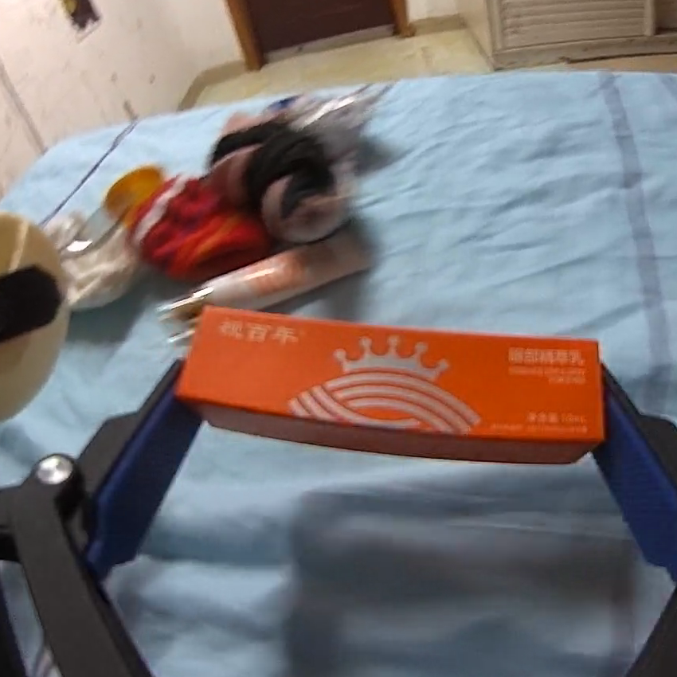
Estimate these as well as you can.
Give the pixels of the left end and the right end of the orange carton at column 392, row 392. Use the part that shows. column 180, row 362 and column 606, row 402
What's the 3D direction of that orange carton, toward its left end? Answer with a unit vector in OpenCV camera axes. (-0.98, -0.10, 0.18)
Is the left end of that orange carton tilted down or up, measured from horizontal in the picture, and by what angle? 5 degrees up
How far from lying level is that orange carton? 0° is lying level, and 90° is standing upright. 9 degrees
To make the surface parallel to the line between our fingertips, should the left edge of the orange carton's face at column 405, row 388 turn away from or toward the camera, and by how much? Turn it 2 degrees toward the camera
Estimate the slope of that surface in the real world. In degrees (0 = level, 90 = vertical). 12 degrees
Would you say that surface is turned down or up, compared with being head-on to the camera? Up
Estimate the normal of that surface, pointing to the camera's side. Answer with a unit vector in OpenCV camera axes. (-0.11, -0.44, -0.89)
